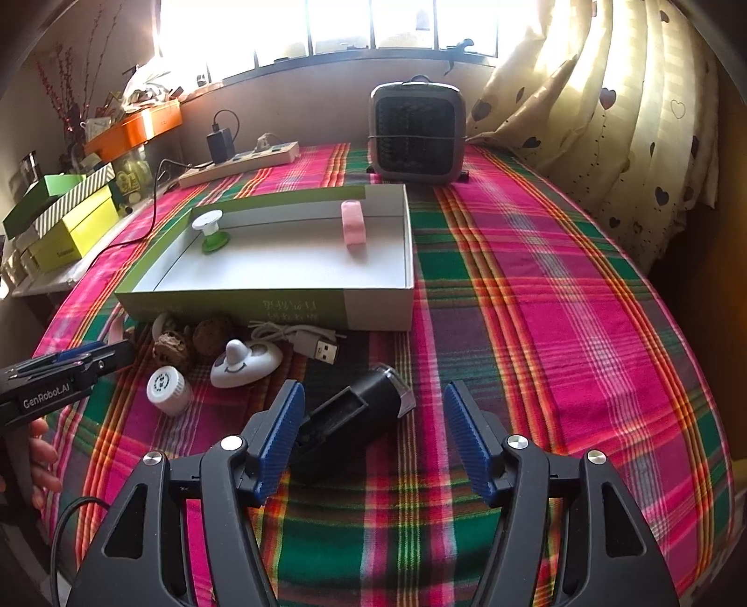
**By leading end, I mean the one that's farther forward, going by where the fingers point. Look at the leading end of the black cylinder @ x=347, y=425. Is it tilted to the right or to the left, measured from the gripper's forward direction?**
right

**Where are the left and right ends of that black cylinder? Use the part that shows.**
x=291, y=472 and x=401, y=376

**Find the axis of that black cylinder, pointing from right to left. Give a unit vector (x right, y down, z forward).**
(-0.72, 0.56, -0.40)

